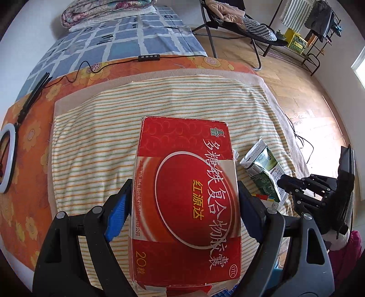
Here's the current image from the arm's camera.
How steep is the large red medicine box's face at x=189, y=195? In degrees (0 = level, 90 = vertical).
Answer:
8 deg
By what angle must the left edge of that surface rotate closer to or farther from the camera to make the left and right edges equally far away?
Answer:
turn it farther from the camera by 9 deg
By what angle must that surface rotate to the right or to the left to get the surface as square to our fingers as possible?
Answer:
turn it to the left by 7 deg
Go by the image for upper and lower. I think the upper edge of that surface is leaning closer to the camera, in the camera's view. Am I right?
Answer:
no
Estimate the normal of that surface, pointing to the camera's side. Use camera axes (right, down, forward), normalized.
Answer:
(0.10, -0.46, -0.88)
